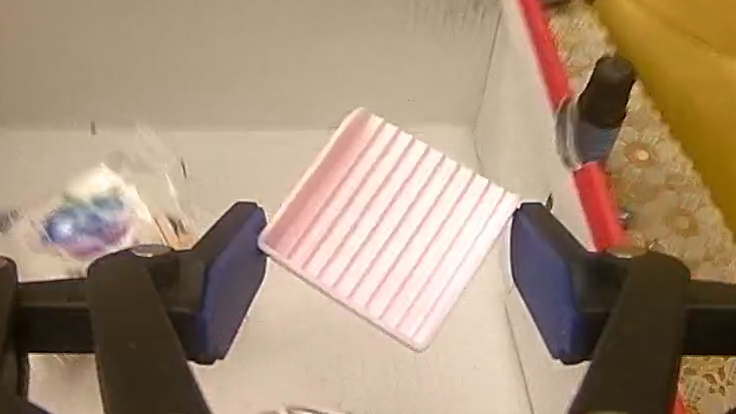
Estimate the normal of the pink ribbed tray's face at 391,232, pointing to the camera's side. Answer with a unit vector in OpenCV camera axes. [0.06, -0.31, -0.95]
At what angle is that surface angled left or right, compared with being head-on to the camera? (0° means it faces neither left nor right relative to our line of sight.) 5 degrees right.
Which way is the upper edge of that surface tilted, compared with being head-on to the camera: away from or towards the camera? Away.
